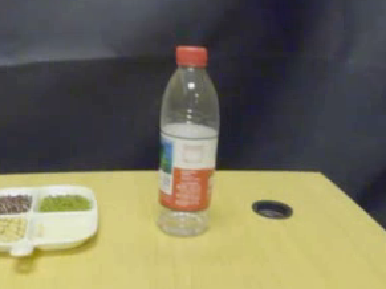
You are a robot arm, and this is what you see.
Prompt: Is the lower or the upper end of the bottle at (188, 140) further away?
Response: The lower end

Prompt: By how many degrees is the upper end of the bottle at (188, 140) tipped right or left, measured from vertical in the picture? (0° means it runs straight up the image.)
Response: Right by 2 deg

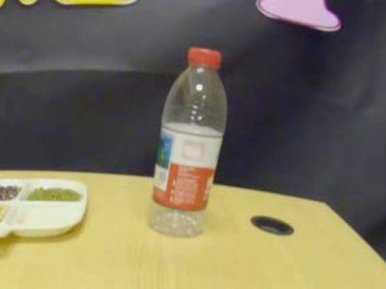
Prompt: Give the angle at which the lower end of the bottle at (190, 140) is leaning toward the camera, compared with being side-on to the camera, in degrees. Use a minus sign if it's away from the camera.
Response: -5

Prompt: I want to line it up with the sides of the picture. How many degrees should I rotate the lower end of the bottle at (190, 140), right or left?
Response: Turn it right by 9 deg

